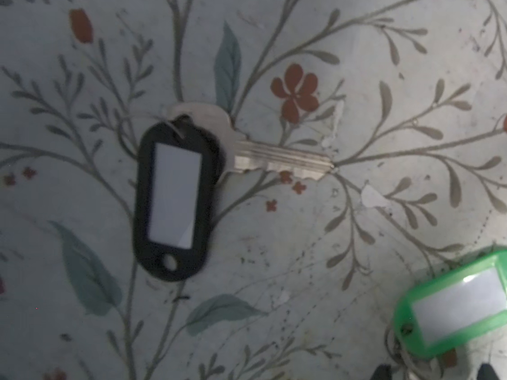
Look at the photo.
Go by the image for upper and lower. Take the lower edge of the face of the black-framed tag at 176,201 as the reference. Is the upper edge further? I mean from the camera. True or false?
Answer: false
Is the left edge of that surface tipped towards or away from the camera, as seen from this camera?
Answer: away from the camera
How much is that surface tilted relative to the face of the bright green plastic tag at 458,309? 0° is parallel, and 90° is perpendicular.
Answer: 5°
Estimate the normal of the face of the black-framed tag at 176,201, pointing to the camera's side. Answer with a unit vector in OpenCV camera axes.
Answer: (-0.48, 0.12, -0.87)
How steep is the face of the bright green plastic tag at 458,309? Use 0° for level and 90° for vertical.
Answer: 1°
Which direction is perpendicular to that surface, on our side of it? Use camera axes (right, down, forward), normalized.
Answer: (-0.49, 0.03, -0.87)
